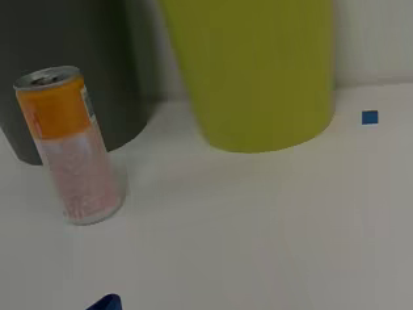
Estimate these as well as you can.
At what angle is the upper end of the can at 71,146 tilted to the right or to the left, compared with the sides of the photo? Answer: left by 20°
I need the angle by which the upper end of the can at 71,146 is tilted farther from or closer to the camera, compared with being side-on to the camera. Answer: closer by 23°
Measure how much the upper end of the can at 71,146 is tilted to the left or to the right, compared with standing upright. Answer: 0°
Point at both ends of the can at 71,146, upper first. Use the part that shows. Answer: 43,69 and 98,221
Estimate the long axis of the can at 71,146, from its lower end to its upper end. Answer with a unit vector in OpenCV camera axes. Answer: x=-0.19, y=-0.87, z=-0.45
